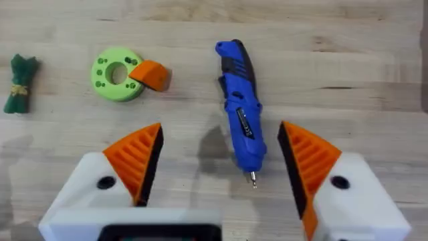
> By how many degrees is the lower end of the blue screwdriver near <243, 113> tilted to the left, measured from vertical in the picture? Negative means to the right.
-8
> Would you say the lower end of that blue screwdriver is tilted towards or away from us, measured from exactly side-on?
Towards us
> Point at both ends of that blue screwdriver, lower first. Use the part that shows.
<254, 188> and <233, 39>
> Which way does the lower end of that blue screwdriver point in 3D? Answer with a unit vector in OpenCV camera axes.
[0.13, 0.98, -0.12]
